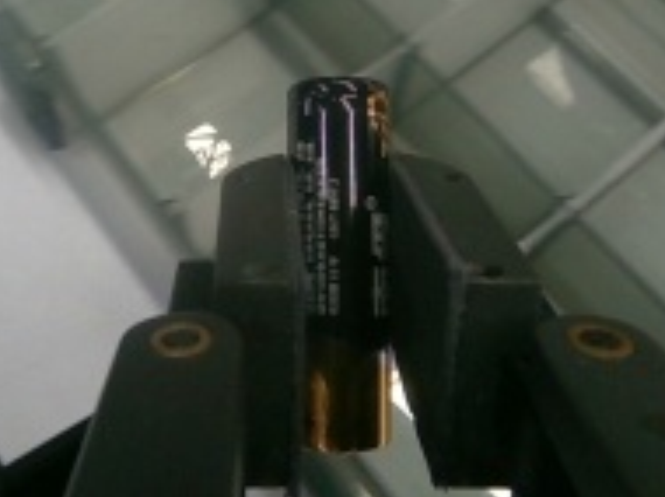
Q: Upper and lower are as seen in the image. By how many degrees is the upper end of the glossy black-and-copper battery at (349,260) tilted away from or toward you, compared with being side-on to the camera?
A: 3 deg away from me
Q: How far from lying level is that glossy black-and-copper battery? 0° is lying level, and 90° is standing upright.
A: 13 deg
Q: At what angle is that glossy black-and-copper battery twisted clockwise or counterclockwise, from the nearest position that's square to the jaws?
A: 0 deg
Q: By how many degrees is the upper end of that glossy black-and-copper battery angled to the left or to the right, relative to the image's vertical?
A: 0 deg
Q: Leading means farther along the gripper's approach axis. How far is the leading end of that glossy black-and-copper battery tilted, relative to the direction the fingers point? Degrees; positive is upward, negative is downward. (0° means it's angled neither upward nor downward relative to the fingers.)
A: 64
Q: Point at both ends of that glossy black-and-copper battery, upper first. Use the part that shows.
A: (348,77) and (349,450)
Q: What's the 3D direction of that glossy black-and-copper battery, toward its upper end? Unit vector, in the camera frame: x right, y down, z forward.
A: x=0.00, y=-1.00, z=0.06
